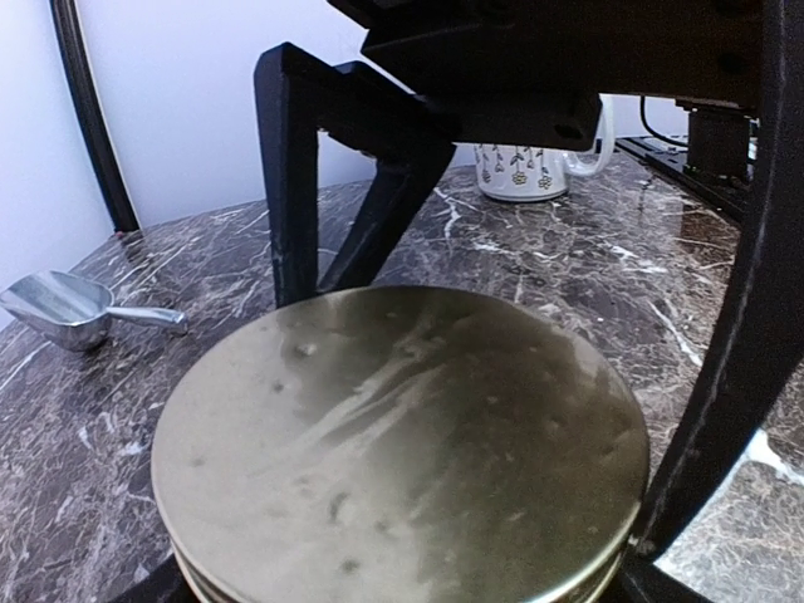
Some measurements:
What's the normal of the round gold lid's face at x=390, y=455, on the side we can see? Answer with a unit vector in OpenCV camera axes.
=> [-0.03, -0.81, -0.58]
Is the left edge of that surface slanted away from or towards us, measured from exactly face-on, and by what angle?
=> 4° away
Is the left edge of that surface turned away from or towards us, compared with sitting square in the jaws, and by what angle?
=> 1° away
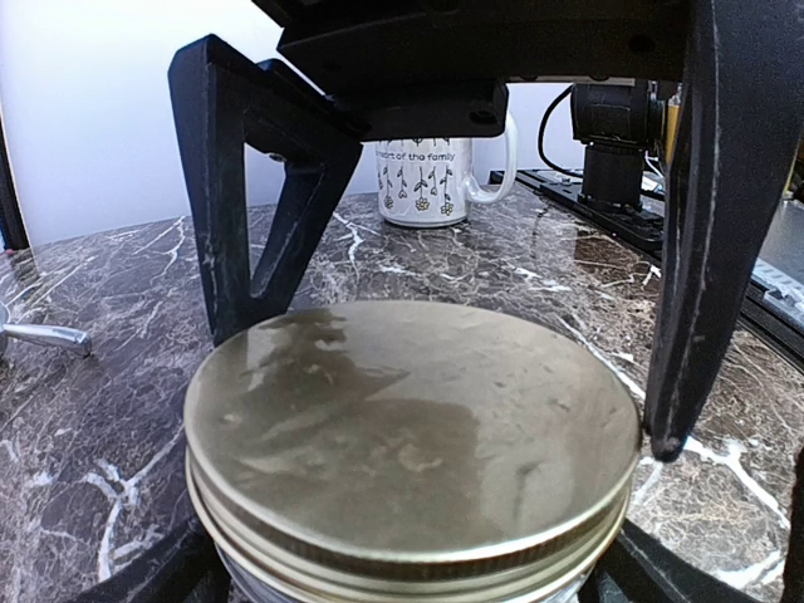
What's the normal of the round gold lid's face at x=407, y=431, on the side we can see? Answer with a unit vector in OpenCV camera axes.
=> [0.03, -0.91, -0.42]
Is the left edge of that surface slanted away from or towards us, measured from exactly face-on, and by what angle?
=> 4° towards
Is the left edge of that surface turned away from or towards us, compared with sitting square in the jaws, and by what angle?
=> 3° towards
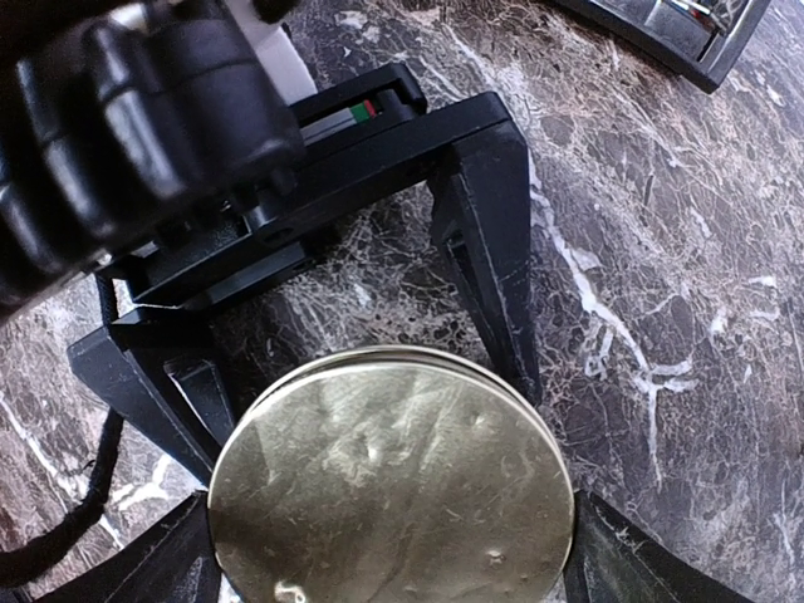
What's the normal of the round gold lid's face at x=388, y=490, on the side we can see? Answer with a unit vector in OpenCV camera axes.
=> [-0.02, -0.19, -0.98]
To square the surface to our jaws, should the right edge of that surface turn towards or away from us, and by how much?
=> turn it 2° away from us
